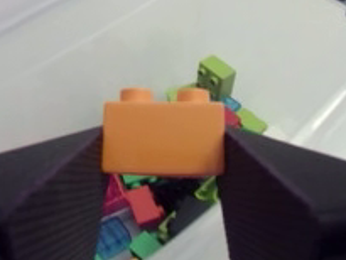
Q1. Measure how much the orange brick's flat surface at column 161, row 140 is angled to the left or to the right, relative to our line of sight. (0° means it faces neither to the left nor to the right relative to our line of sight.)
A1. 1 degree to the left.

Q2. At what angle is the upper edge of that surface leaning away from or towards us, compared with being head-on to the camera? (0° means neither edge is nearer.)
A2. 2 degrees towards us.

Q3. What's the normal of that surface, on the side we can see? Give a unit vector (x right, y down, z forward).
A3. [0.01, 0.00, -1.00]

